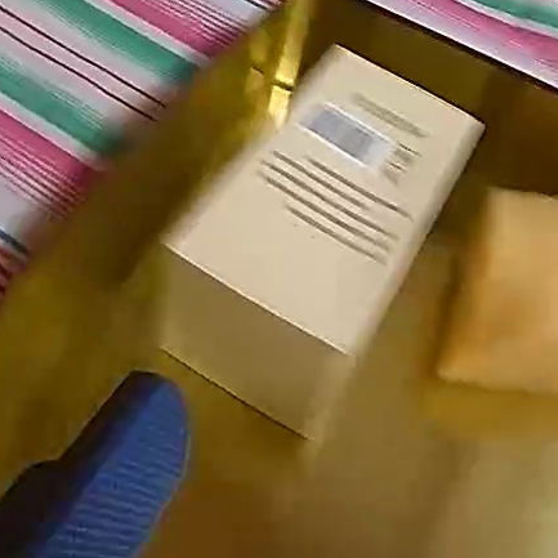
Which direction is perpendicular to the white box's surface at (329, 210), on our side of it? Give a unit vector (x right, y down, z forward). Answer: x=0.19, y=-0.52, z=-0.83
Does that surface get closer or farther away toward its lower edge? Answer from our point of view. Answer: closer
